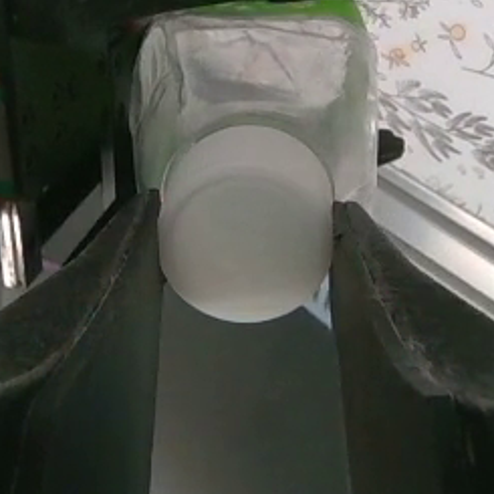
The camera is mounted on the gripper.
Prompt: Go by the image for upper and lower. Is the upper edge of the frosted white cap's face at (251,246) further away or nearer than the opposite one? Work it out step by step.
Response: Normal (right, down, forward): [-0.05, 0.43, -0.90]
Result: Nearer

